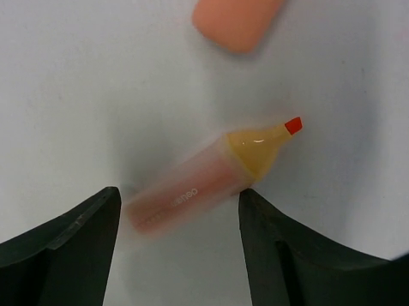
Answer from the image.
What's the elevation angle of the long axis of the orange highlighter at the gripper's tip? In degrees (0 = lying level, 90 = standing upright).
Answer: 2 degrees
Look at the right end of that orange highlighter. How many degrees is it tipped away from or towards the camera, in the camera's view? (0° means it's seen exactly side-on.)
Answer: 21 degrees towards
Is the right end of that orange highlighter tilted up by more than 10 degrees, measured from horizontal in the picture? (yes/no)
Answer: yes
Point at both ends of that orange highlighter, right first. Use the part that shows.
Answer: (301, 121) and (131, 225)
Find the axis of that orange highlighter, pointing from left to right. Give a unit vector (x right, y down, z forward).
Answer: [0.79, -0.52, -0.32]
